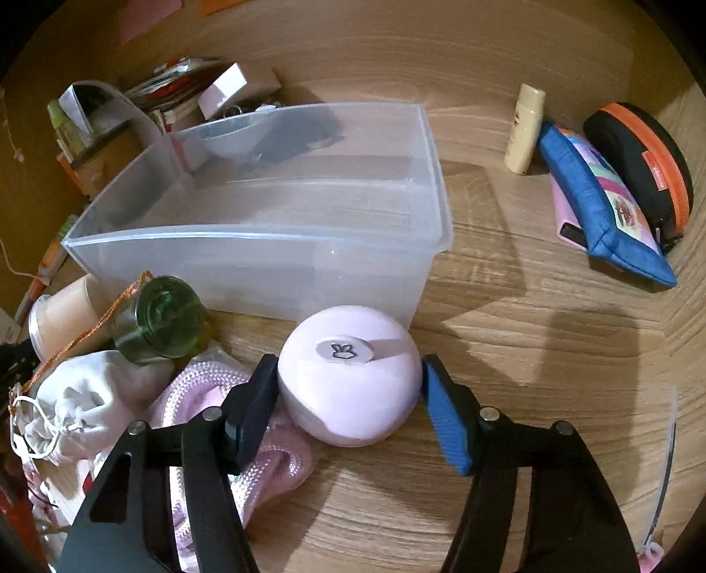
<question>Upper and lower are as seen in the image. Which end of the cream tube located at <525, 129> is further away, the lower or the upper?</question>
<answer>Lower.</answer>
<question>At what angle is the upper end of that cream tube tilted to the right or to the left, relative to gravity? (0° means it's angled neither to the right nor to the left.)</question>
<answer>0°.</answer>
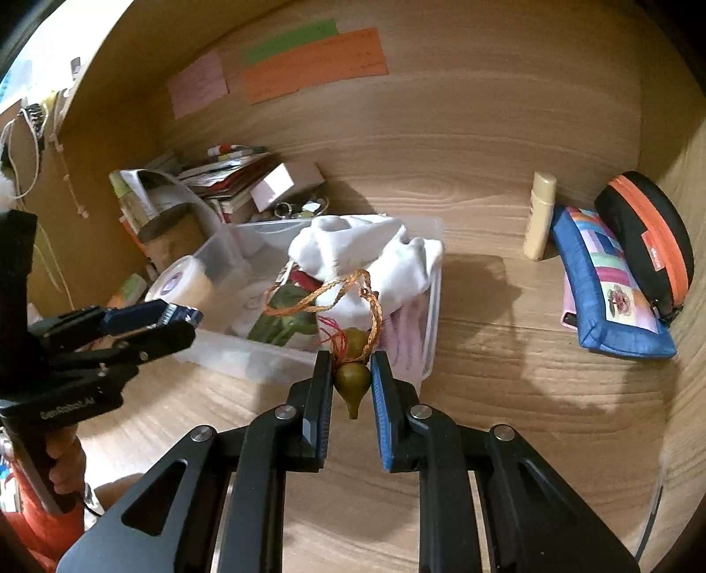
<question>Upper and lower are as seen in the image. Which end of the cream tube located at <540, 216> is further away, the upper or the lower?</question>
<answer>Lower.</answer>
